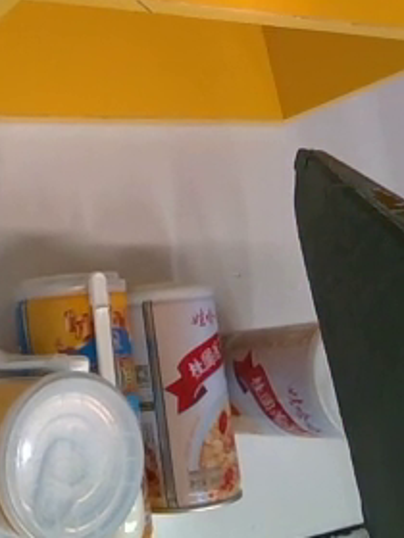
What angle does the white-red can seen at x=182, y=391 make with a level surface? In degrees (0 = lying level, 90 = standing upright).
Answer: 0 degrees
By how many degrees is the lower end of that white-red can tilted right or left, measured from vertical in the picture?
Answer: 7 degrees right
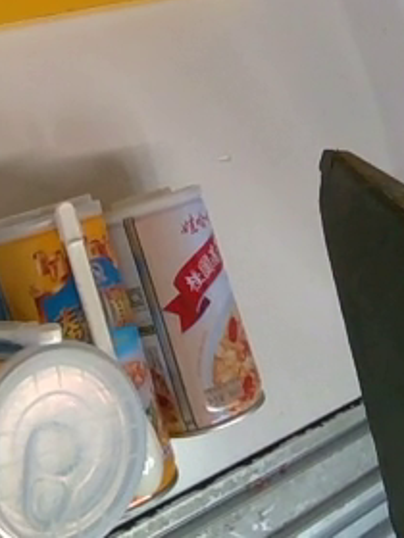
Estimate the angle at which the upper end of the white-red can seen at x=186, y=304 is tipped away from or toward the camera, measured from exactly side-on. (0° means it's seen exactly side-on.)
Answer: 9 degrees toward
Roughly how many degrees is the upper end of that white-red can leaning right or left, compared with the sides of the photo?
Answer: 18 degrees left
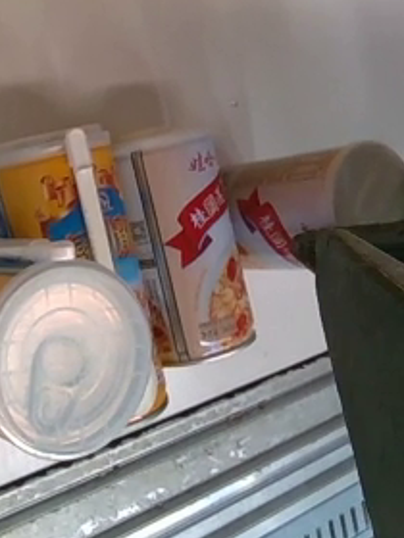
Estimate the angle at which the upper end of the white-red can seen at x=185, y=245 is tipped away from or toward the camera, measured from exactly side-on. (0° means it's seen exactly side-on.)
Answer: 7 degrees toward
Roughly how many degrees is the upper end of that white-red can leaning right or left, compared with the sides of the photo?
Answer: 11 degrees left
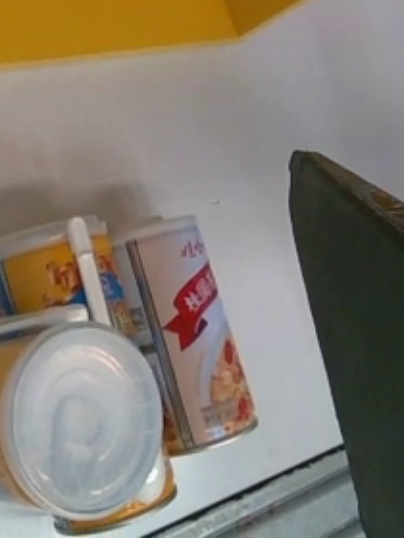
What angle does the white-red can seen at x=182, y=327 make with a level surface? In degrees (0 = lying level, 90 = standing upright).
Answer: 0 degrees
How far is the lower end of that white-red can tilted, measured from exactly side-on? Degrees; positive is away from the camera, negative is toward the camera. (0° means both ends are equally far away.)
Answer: 3
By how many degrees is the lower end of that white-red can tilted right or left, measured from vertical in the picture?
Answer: 16 degrees right
